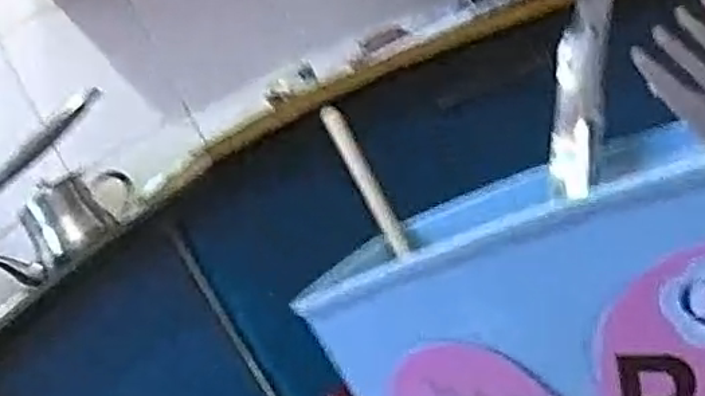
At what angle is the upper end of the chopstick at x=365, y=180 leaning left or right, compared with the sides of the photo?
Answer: Left by 28 degrees.
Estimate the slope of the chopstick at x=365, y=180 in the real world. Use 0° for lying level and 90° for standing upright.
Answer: 63 degrees.
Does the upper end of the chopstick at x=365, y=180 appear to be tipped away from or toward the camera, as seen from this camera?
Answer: Away.
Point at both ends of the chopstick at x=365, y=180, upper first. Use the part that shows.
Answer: x=325, y=104 and x=405, y=257
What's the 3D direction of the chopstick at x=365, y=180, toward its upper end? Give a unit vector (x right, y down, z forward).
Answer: [-0.43, -0.80, 0.42]
